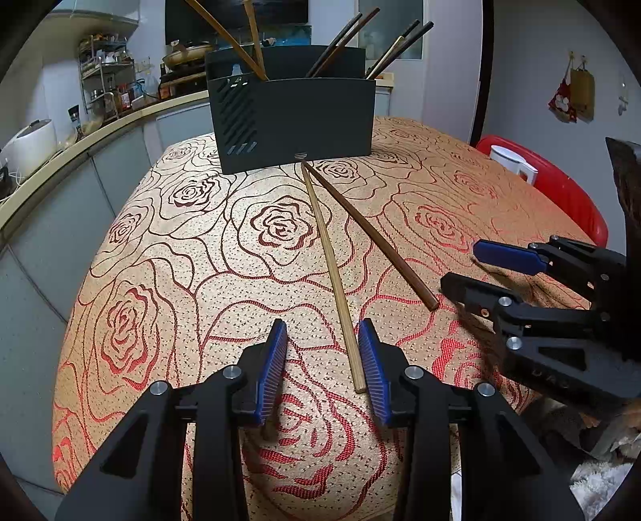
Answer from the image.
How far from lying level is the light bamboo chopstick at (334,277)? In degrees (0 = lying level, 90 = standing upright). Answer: 0°
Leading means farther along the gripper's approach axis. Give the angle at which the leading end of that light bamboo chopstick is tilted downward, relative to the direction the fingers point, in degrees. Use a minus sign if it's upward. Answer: -29
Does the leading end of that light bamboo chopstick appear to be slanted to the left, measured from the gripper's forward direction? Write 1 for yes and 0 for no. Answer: 1
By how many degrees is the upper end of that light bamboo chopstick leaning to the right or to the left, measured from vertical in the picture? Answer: to the left by 15°
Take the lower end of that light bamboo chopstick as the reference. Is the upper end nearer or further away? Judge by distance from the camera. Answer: further away
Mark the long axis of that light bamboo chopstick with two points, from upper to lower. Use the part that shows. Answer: (304,162) and (363,392)
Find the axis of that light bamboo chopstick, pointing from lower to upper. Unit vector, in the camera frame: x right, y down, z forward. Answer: (-0.15, -0.68, 0.72)
